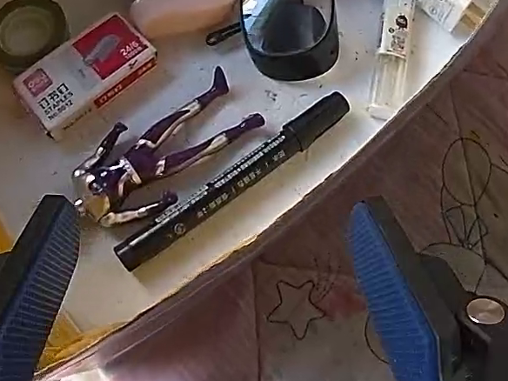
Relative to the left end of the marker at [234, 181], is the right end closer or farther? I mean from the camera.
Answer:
farther
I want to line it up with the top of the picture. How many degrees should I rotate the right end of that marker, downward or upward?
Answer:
turn it down by 36°
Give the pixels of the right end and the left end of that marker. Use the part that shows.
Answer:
[344, 97] and [120, 262]
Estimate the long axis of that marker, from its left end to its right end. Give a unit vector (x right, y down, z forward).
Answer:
(0.78, -0.59, 0.20)
